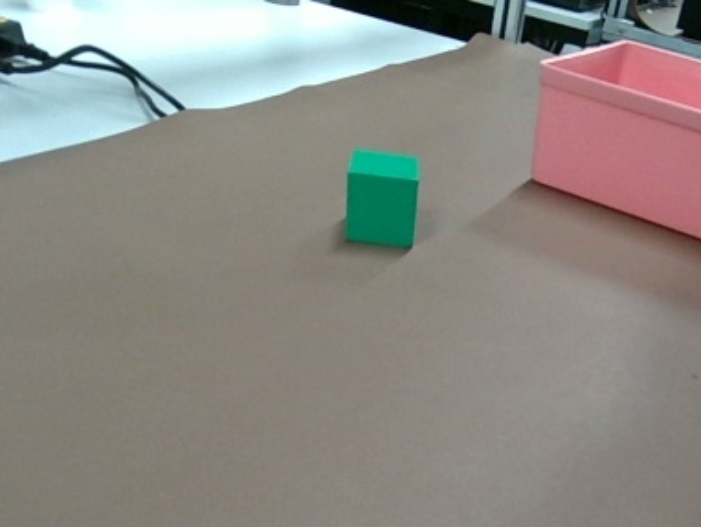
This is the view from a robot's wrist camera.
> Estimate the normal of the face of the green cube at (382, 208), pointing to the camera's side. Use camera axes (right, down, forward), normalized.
[-0.11, 0.46, -0.88]
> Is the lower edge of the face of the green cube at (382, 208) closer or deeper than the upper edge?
deeper
